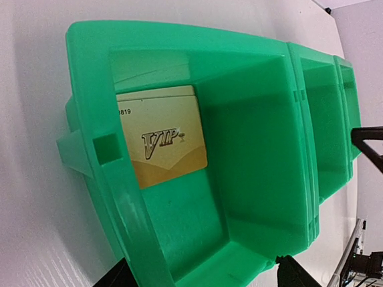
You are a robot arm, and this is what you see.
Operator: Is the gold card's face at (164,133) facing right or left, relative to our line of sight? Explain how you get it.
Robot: Normal (right, down, forward): x=0.65, y=-0.01, z=-0.76
Result: right
